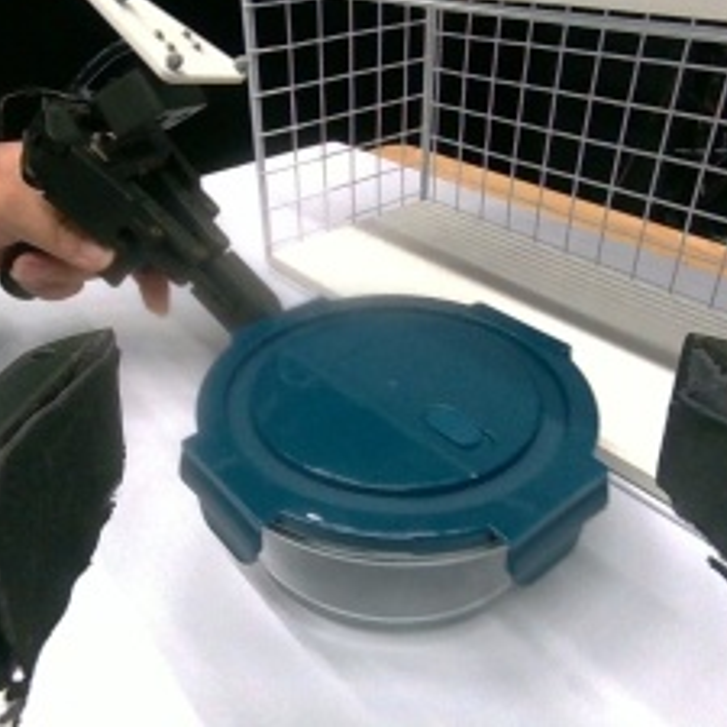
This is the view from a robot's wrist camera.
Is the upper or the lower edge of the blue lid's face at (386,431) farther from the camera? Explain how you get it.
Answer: Normal (right, down, forward): (-0.01, -0.80, -0.60)
Result: Upper.
